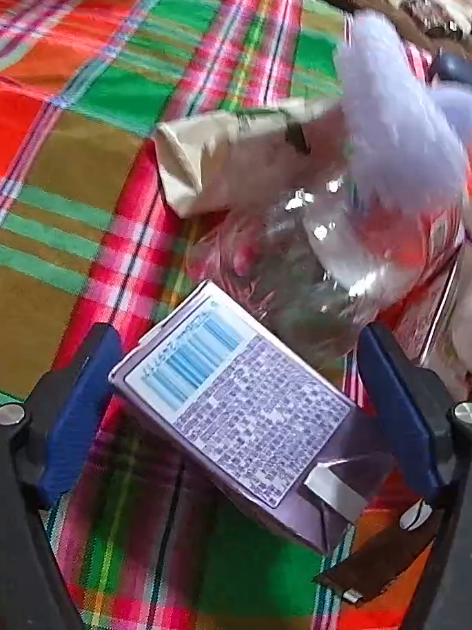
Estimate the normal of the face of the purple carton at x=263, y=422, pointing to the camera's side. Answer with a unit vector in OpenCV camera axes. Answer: [0.24, -0.38, -0.89]
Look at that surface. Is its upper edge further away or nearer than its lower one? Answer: further away
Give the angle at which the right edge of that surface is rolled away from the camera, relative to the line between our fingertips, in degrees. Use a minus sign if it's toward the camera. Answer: 14
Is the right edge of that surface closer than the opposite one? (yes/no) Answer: no
